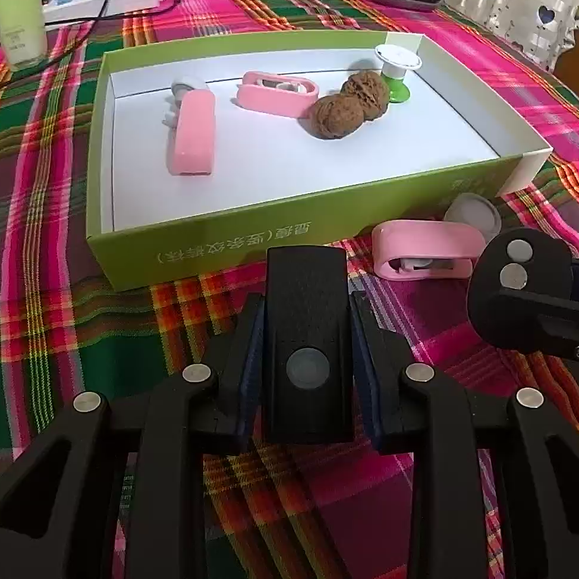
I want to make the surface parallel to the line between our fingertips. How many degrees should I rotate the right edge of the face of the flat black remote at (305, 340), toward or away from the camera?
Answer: turn it toward the camera by 1 degree
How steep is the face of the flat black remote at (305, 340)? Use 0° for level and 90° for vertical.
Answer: 12 degrees
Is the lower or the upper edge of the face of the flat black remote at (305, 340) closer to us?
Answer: lower
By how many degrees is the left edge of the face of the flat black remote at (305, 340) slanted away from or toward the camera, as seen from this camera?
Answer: toward by 2 degrees
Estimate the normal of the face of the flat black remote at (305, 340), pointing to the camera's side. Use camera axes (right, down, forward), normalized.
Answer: [0.00, -0.31, -0.95]
